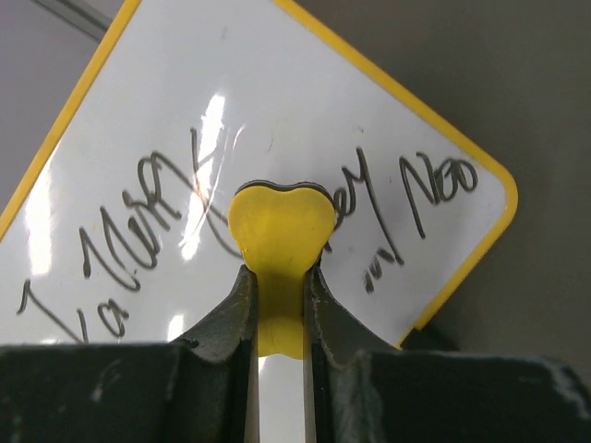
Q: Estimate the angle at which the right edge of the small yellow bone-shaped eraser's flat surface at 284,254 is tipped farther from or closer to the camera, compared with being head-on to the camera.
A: 0 deg
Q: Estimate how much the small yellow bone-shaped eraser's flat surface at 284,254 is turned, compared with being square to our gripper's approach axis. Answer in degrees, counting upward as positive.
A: 35
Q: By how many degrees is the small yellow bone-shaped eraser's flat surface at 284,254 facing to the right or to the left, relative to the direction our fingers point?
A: 1 deg to the right
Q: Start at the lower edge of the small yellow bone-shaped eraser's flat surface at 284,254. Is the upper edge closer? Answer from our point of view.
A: yes
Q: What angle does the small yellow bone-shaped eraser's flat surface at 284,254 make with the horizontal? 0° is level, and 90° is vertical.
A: 44 deg
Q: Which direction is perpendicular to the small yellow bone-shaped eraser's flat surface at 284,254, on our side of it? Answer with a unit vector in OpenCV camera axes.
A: (0.02, 0.25, -0.97)
